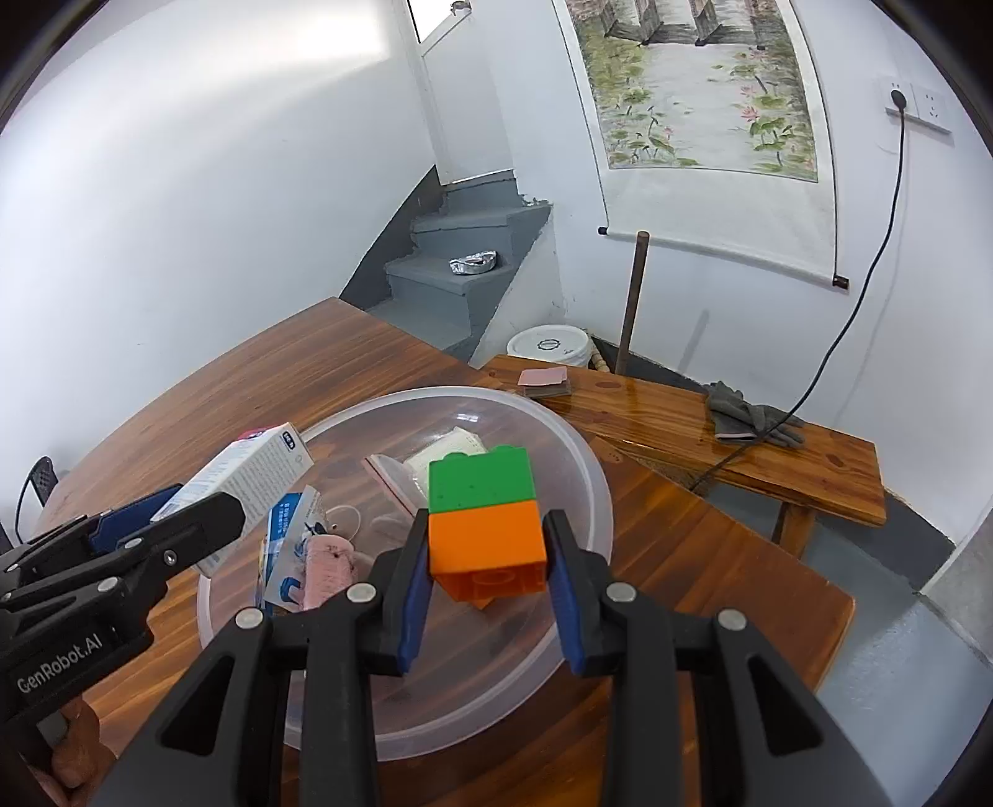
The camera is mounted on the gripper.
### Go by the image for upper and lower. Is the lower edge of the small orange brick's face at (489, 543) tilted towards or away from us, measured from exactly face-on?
Towards us.

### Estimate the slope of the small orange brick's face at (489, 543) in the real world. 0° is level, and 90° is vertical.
16 deg.

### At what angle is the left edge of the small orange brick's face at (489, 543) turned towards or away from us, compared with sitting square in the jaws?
Away from us by 7 deg.

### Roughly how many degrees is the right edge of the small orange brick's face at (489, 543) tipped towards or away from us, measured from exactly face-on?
Towards us by 7 deg.

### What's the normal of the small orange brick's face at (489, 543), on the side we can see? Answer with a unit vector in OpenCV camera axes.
(-0.10, -0.65, -0.75)

